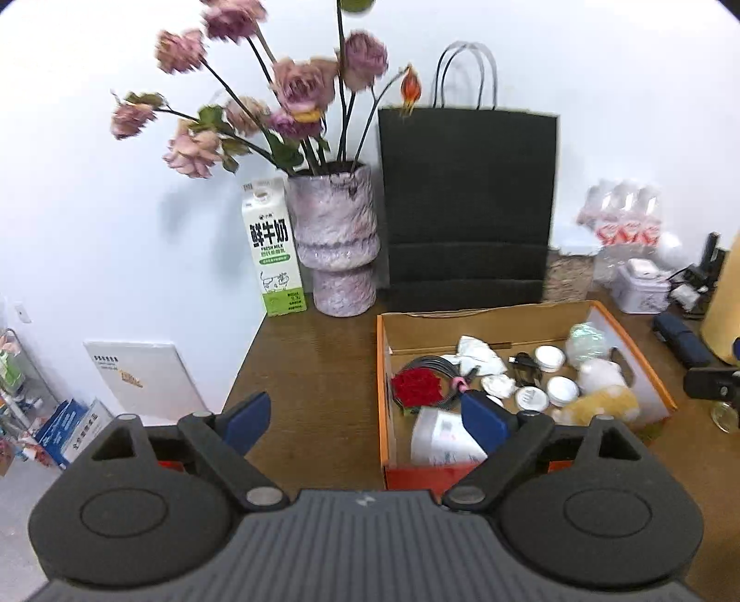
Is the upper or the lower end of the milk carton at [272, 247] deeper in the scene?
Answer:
Lower.
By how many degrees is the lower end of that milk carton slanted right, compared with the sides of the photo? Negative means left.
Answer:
13
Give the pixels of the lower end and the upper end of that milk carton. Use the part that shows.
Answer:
[288, 314] and [258, 180]
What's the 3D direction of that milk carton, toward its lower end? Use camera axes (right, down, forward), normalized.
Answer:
(0.10, 0.86, 0.50)
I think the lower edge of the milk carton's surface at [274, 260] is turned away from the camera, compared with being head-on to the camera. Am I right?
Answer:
Yes.
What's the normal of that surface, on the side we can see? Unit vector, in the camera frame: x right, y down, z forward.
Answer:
(0.18, 0.50, -0.85)
